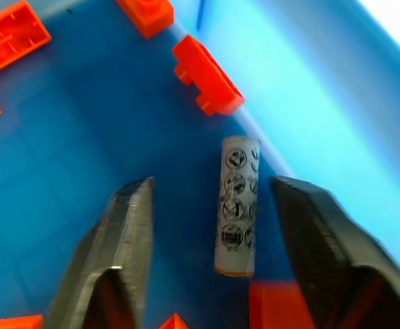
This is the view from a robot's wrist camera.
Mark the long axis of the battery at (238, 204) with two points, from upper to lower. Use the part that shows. (240, 136) and (235, 276)
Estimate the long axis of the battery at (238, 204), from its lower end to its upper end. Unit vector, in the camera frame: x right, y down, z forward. x=0.07, y=-0.97, z=0.24
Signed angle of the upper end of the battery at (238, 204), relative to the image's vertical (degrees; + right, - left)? 2
